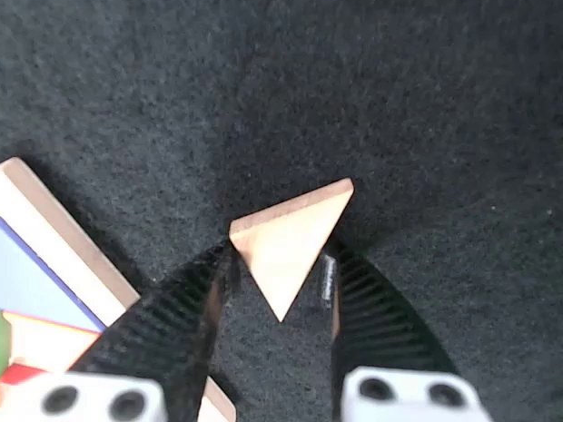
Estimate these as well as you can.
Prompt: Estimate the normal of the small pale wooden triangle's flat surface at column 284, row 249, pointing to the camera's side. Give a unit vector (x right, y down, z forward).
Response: x=-0.03, y=0.54, z=-0.84

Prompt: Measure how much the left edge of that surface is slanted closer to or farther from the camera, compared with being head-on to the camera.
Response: farther by 2°

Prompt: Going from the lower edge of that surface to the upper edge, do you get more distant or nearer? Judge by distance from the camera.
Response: nearer

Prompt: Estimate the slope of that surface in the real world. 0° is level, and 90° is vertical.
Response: 1°

